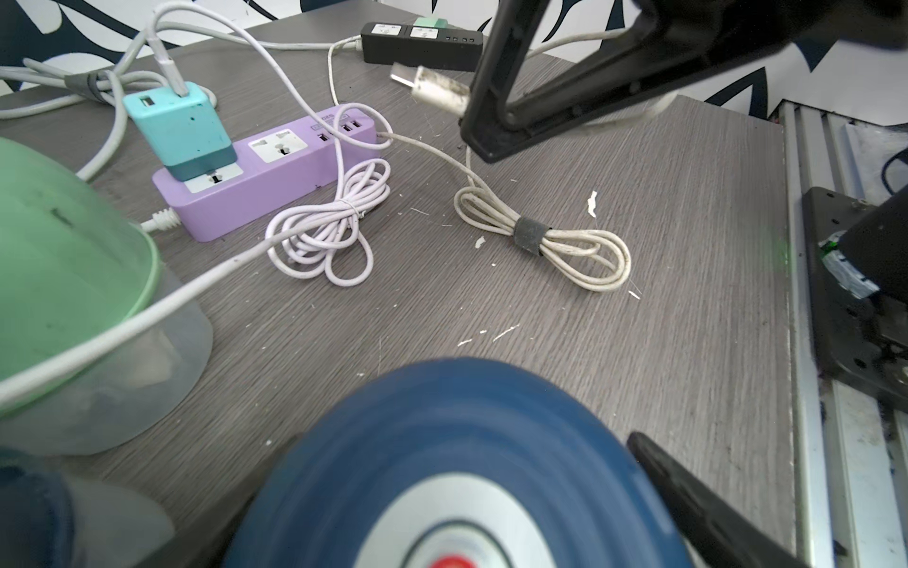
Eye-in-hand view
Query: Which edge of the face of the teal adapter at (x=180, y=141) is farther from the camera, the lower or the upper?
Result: The lower edge.
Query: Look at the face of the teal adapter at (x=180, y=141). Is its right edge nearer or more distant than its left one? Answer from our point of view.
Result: More distant.
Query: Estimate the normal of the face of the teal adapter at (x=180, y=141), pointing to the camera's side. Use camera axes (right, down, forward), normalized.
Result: [0.71, 0.60, -0.38]
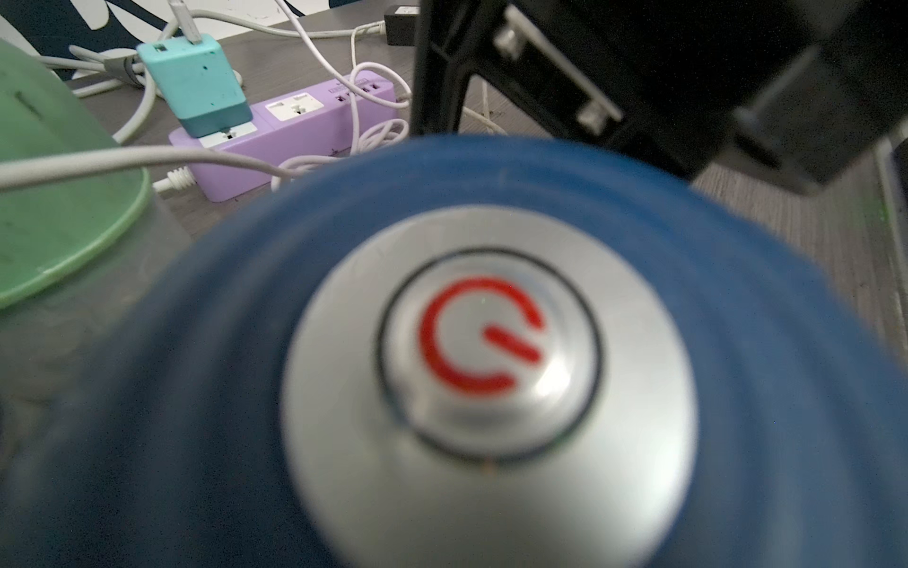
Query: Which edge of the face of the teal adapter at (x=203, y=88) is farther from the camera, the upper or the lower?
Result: The lower edge.
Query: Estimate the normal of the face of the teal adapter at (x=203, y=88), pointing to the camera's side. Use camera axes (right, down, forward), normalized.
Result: [0.65, 0.60, -0.48]
